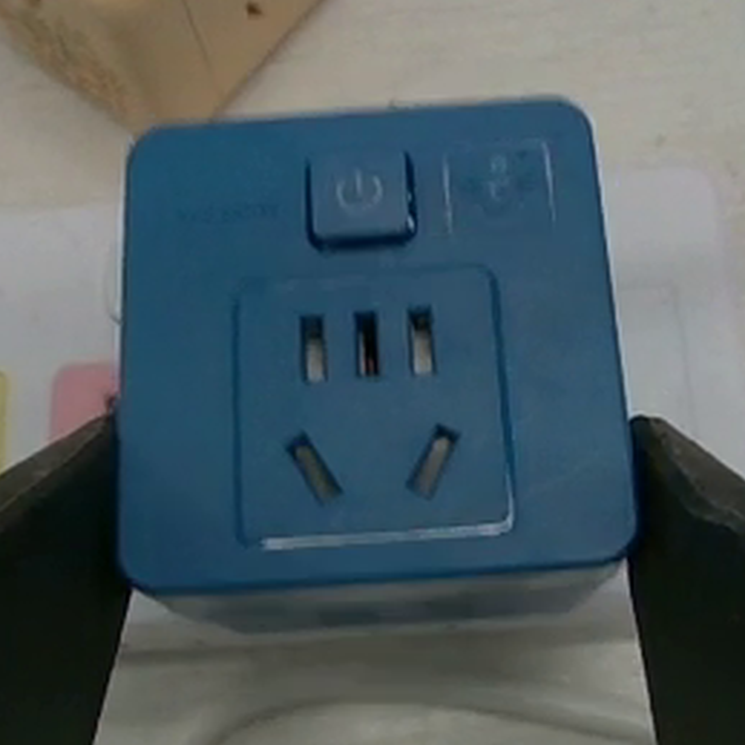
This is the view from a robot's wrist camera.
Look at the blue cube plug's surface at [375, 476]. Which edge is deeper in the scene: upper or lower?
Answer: upper
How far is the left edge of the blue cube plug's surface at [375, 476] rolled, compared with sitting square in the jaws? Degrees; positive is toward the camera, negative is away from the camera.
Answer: -2
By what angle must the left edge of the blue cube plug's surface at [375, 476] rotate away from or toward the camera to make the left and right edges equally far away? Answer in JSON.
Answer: {"turn": "toward", "degrees": 4}
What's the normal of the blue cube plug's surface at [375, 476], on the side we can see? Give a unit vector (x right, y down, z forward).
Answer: (-0.08, -0.27, -0.96)
